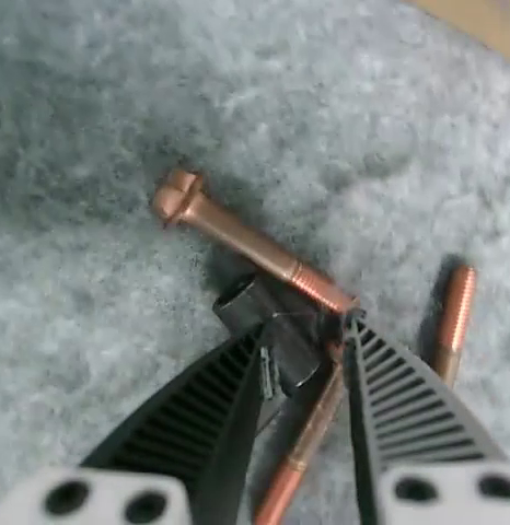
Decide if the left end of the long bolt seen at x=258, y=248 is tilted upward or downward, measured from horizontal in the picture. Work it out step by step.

Ends: left x=161, y=184; right x=352, y=310
Result: Up.

